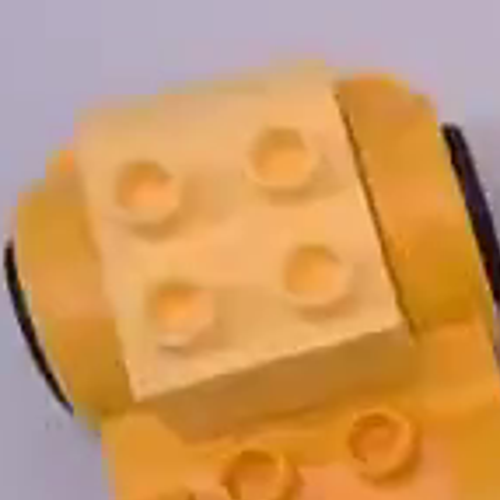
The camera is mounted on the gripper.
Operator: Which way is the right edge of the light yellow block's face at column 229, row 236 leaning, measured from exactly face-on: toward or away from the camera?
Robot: Toward
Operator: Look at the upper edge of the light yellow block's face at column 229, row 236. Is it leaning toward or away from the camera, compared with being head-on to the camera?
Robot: Away
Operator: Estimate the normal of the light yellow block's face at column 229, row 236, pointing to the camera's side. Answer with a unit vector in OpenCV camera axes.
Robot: (-0.22, -0.38, -0.90)
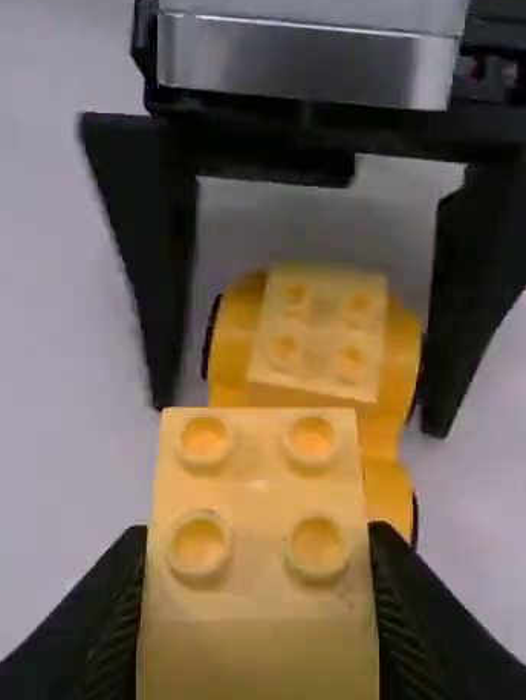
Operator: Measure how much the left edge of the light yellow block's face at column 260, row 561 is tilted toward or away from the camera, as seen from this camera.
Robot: 0 deg
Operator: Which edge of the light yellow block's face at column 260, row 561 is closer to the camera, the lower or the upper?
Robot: Lower
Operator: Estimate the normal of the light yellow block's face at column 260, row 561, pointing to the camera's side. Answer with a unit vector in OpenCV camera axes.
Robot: (-0.01, -0.56, -0.83)
